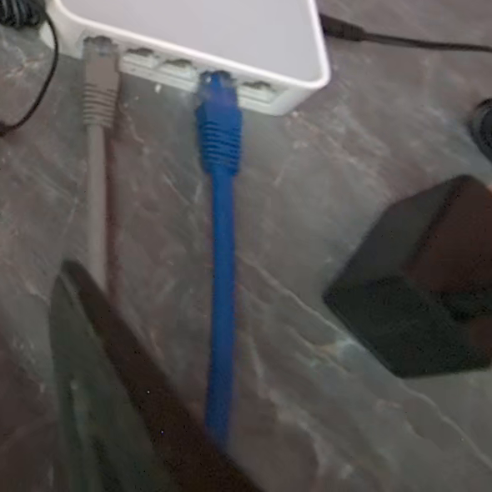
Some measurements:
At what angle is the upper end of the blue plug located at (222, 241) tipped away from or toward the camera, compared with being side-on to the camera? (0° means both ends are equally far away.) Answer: Away by 22°
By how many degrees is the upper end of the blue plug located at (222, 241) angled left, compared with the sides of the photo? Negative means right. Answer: 1
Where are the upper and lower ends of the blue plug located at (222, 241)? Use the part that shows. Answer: (220, 71) and (224, 446)
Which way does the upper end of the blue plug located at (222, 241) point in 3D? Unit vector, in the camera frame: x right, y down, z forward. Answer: (0.07, -0.93, 0.36)
